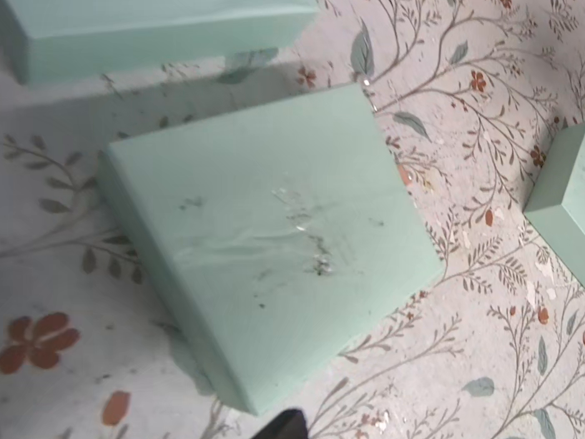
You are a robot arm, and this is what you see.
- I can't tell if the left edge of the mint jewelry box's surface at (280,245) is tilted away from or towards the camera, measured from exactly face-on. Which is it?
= towards
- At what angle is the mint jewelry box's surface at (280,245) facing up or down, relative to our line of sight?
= up by 8°
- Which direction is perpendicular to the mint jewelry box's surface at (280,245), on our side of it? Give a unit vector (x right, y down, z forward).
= x=0.35, y=-0.18, z=-0.92
